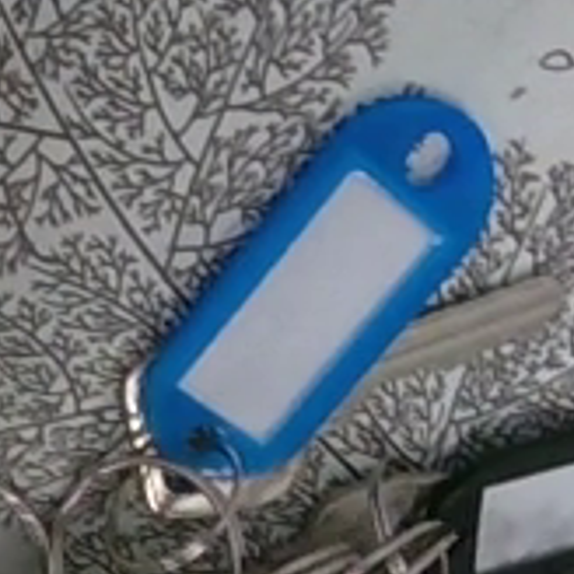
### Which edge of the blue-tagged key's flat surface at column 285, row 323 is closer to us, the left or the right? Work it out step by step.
Normal (right, down, forward): x=0.32, y=0.33, z=-0.89
Result: the left edge

